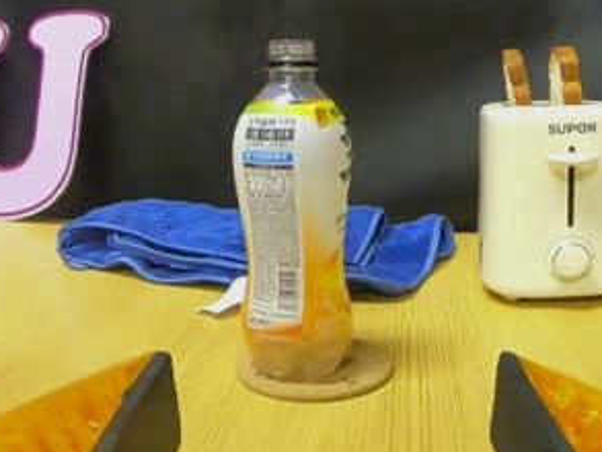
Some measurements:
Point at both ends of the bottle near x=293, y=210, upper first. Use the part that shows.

x=288, y=39 and x=303, y=381

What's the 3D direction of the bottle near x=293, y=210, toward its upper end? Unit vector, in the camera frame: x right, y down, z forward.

(-0.03, -0.96, -0.27)

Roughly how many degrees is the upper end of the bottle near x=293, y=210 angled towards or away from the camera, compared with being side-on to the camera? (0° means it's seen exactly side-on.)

towards the camera by 16 degrees

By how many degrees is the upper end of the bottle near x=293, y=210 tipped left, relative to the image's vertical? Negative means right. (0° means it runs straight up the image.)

3

